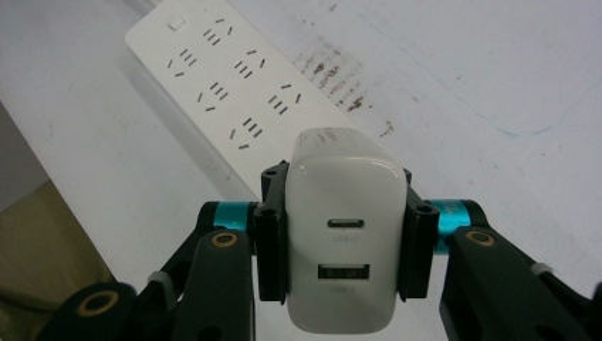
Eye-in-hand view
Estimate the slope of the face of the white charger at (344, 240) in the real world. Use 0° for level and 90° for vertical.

28°.

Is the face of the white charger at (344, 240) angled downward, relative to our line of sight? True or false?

True.

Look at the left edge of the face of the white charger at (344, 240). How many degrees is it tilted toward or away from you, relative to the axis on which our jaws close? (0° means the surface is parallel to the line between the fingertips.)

Away by 1°.

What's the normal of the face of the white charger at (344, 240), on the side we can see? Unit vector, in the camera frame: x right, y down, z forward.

(-0.01, 0.26, -0.97)

